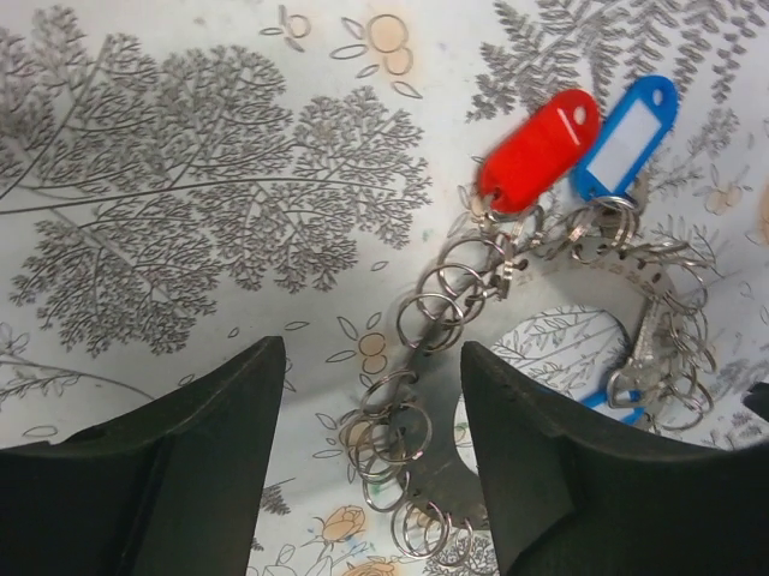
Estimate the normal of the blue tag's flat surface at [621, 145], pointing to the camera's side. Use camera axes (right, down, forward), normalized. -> x=0.34, y=0.31, z=-0.89
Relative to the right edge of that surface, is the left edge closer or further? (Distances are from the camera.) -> closer
